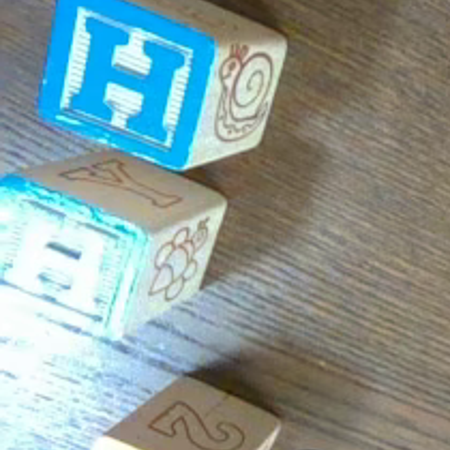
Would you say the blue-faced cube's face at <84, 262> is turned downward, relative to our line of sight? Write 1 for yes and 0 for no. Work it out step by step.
Normal (right, down, forward): (-0.48, 0.28, -0.83)
Result: 1
